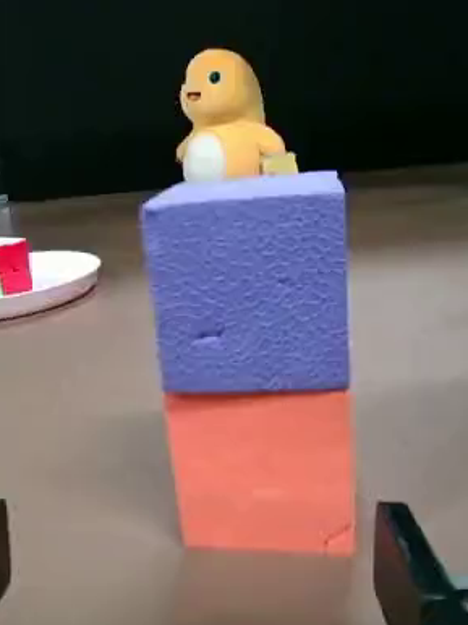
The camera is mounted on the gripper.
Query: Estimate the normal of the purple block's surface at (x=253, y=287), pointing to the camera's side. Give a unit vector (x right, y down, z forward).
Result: [-0.13, 0.34, -0.93]
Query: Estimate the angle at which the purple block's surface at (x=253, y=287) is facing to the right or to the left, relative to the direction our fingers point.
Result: 7 degrees left
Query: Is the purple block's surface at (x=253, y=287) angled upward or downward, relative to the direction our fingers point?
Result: down
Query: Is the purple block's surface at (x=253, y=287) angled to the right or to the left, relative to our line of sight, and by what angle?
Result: 6 degrees left
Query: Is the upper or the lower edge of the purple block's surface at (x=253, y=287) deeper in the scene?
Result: lower
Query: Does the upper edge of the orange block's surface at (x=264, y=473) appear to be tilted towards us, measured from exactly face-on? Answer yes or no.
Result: yes
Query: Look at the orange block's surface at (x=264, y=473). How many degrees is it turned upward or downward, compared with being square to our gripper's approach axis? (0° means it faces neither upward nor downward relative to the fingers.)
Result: 12 degrees down
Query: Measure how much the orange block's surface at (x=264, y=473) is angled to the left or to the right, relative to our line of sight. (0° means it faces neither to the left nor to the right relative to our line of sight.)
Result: 6 degrees left
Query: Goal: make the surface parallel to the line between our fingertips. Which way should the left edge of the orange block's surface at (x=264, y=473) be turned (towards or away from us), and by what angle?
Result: turn it 7 degrees towards us
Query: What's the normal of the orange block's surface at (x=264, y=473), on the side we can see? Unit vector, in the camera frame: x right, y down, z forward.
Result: [-0.13, 0.33, -0.93]
